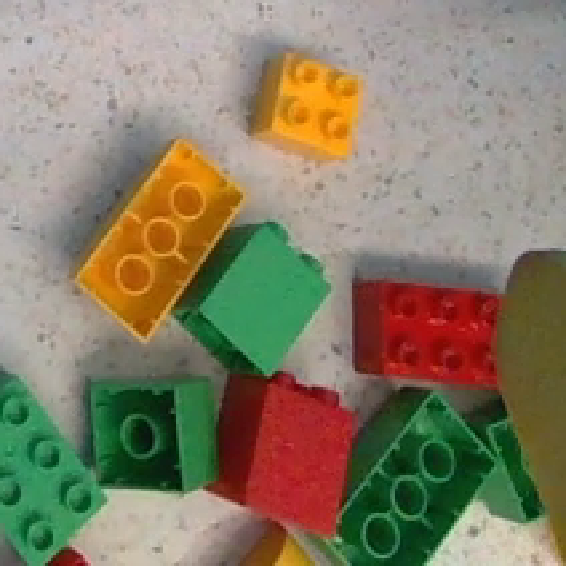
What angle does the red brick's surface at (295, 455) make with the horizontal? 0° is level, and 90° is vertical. 1°
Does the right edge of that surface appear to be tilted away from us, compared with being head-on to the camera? yep
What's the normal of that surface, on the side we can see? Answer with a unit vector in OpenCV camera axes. [0.43, -0.02, -0.90]
